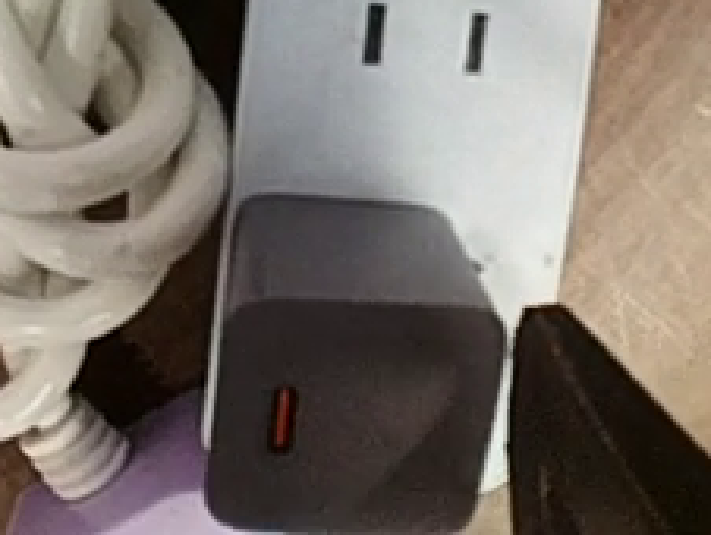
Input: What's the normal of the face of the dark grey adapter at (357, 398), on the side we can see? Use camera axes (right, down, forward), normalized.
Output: x=0.06, y=0.34, z=-0.94
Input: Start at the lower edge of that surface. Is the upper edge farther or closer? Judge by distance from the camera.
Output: closer
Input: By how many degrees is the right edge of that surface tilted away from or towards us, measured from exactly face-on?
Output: 4° away
